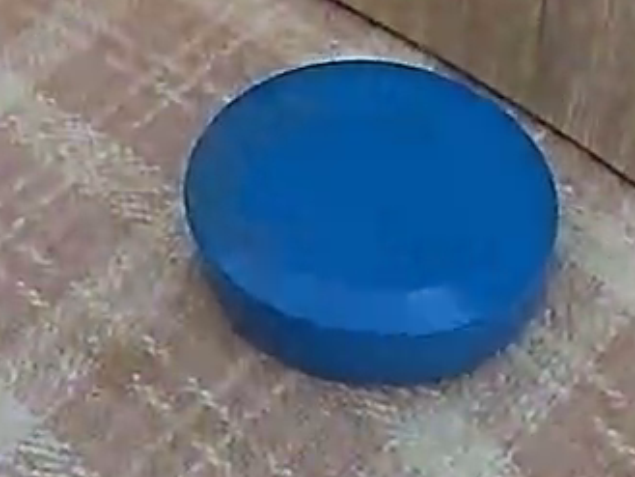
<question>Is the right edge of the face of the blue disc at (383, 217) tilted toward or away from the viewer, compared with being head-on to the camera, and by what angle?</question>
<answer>away by 4°</answer>
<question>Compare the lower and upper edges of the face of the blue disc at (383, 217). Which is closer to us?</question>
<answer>lower</answer>
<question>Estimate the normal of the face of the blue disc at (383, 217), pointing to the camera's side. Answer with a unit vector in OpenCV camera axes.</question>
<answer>x=0.00, y=-0.62, z=-0.79</answer>
